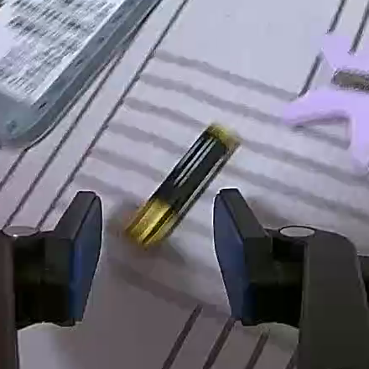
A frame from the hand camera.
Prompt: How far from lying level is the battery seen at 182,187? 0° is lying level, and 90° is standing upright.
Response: 2 degrees

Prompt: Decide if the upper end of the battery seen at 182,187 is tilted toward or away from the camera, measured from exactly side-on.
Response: away

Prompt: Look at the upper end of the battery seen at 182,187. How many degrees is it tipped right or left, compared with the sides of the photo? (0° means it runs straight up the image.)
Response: right by 38 degrees

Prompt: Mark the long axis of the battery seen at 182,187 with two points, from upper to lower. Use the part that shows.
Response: 227,130 and 136,244

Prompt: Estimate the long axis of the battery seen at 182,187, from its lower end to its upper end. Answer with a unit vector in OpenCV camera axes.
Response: x=0.59, y=-0.76, z=0.28

